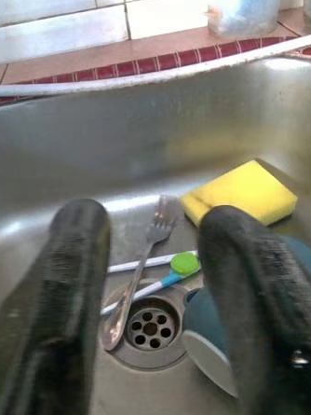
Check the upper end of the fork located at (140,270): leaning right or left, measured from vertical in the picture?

right

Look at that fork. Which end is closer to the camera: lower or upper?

lower

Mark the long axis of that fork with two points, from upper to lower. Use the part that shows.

(174,197) and (102,348)

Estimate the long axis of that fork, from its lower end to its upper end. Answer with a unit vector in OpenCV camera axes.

x=0.35, y=-0.69, z=0.64

